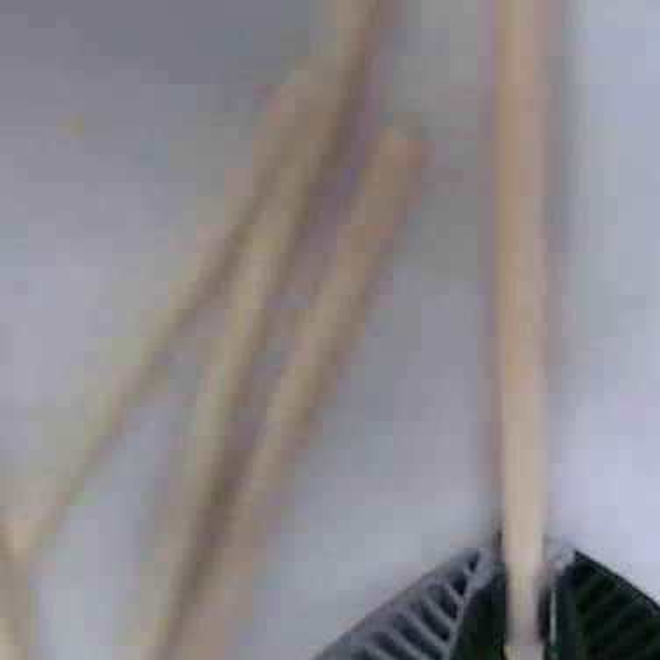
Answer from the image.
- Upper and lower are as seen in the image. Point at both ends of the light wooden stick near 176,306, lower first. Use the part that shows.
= 21,562 and 321,67
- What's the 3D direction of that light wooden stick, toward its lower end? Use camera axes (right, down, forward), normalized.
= [-0.52, 0.77, 0.37]
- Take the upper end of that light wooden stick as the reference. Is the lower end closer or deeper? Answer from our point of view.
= deeper
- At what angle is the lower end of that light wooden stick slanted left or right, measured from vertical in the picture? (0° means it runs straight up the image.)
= left by 31°
